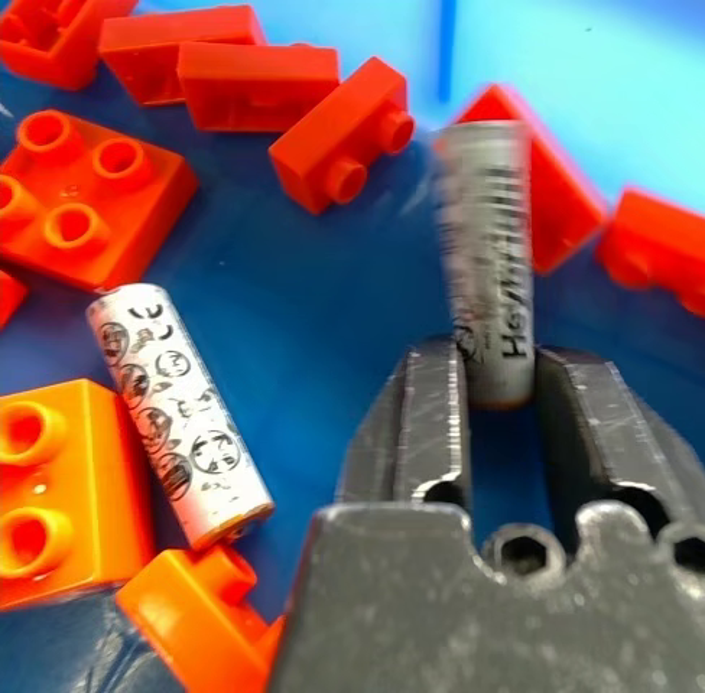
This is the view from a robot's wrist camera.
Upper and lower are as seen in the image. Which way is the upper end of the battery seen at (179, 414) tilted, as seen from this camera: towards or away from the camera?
Away
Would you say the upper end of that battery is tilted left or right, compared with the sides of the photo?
Left
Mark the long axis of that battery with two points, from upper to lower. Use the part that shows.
(120, 287) and (237, 536)
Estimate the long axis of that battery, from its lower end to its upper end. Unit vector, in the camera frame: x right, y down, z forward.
x=-0.47, y=-0.81, z=0.35
